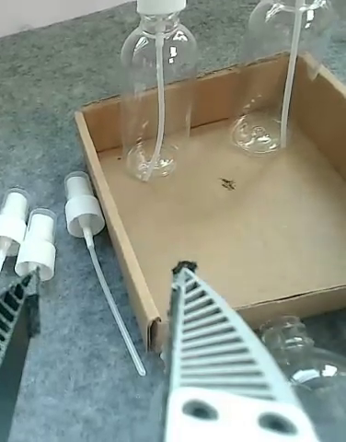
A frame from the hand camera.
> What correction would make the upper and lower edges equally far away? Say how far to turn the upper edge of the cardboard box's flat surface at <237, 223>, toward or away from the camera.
turn it toward the camera by 36 degrees
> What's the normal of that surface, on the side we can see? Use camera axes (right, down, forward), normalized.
[0.06, -0.58, -0.81]
